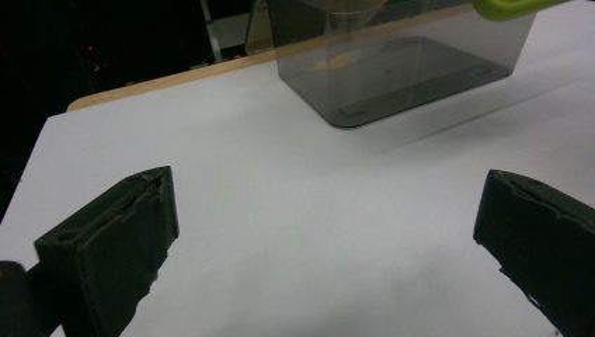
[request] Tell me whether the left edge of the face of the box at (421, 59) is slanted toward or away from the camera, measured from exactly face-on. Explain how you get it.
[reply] Normal (right, down, forward): (0.40, 0.57, -0.72)
Result: Toward.
